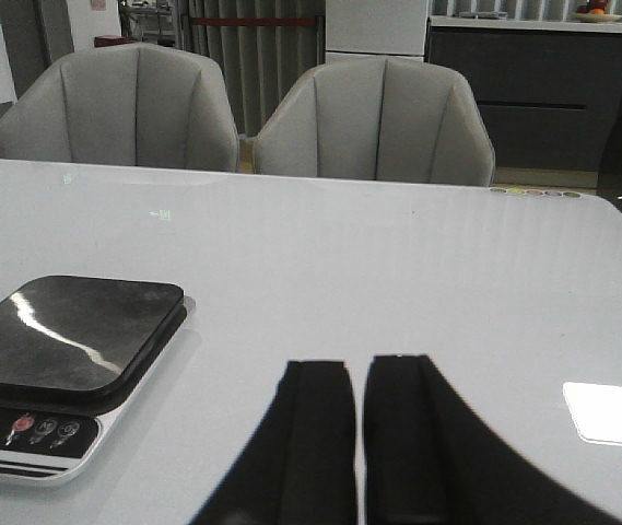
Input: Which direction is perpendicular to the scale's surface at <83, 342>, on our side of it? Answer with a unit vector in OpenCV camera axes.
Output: x=0.00, y=-0.89, z=-0.45
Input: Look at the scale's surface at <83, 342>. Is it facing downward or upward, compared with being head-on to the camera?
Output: Up.
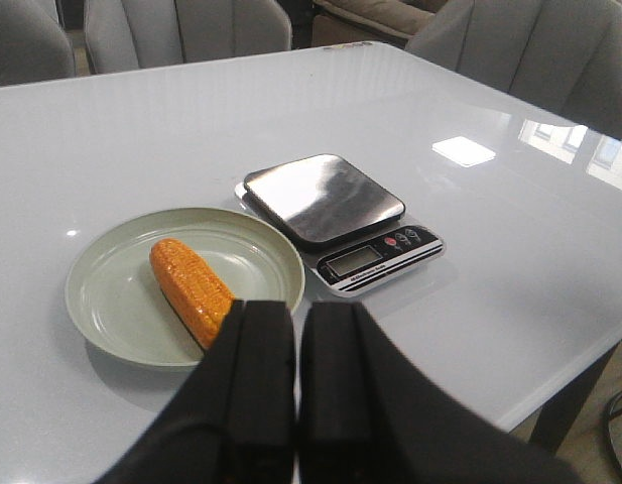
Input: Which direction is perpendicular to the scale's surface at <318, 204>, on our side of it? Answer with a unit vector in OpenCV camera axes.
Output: x=0.11, y=-0.78, z=-0.62
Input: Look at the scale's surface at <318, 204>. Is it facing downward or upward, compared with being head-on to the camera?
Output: Up.
